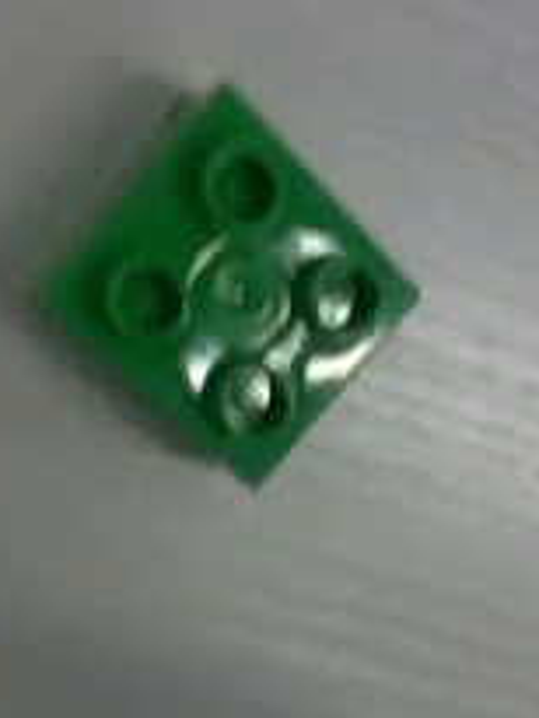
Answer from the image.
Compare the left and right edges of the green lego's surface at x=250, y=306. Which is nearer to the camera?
Left

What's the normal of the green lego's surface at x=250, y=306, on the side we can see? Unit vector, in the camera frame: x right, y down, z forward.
x=0.20, y=0.10, z=-0.97

